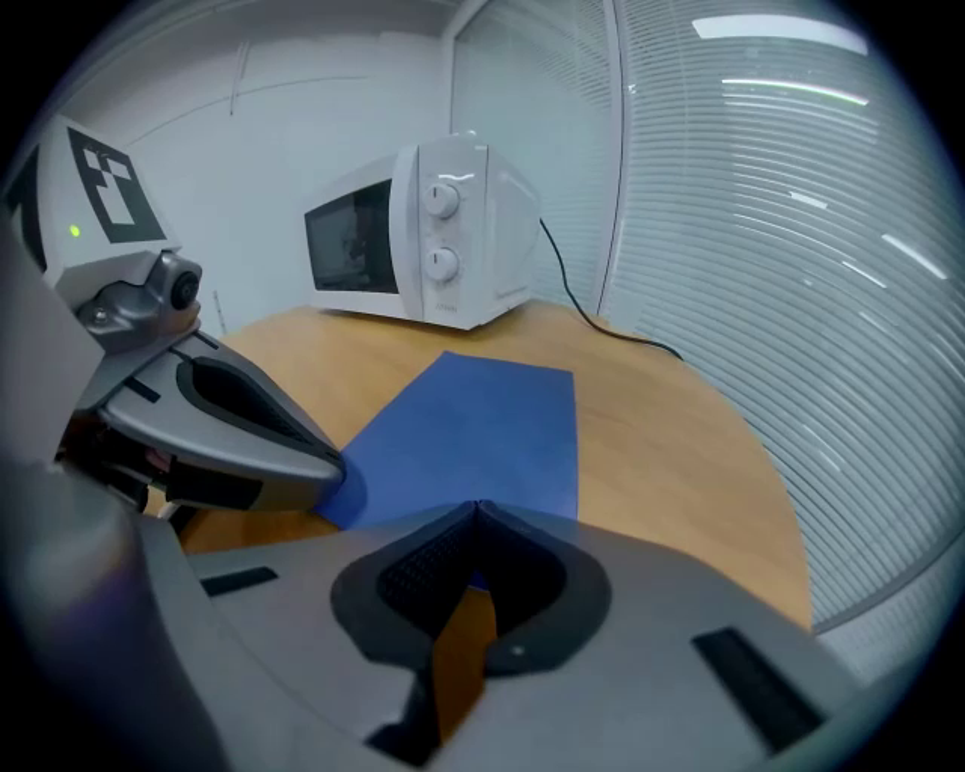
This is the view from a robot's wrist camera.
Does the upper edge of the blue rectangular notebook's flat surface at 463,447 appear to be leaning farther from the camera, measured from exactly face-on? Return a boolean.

True

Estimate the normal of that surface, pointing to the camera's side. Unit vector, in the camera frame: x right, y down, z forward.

[0.04, -0.84, -0.53]

